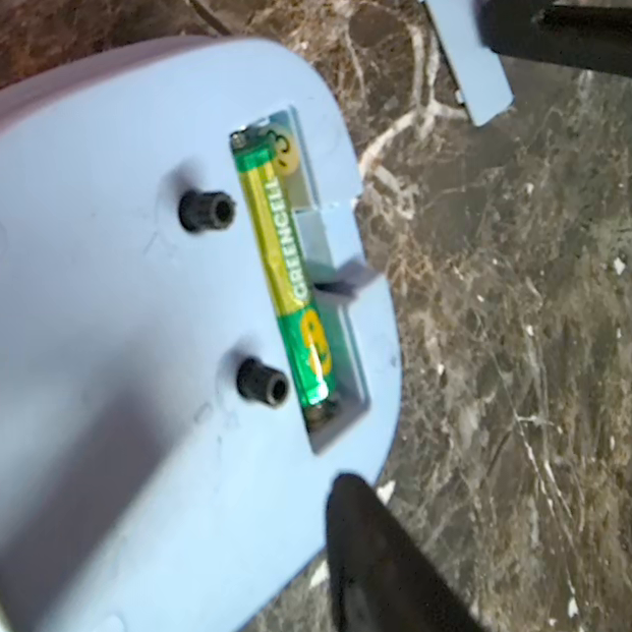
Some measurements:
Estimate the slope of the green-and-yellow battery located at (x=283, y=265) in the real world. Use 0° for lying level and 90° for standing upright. 2°
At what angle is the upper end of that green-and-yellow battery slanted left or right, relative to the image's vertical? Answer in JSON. {"direction": "left", "degrees": 16}
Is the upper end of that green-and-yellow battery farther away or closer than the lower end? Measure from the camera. Closer
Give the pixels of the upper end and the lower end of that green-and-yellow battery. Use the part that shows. (x=246, y=131) and (x=325, y=412)
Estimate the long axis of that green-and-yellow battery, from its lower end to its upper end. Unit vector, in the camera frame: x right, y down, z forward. [-0.24, -0.89, -0.38]
